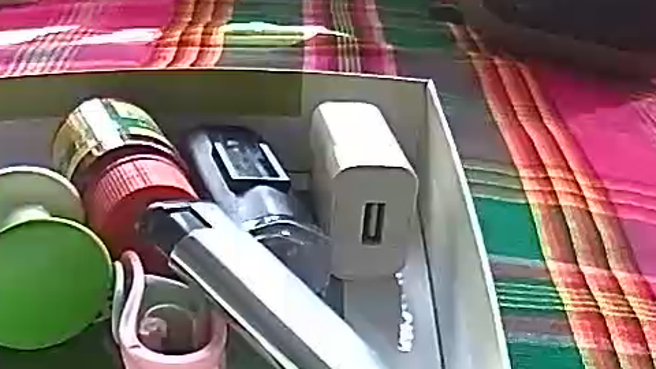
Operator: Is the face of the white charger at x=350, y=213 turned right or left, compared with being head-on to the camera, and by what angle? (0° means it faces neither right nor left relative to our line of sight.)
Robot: 11° right
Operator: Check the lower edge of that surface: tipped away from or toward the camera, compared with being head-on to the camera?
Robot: away from the camera
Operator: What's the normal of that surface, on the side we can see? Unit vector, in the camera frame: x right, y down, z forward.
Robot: [0.15, 0.47, -0.87]
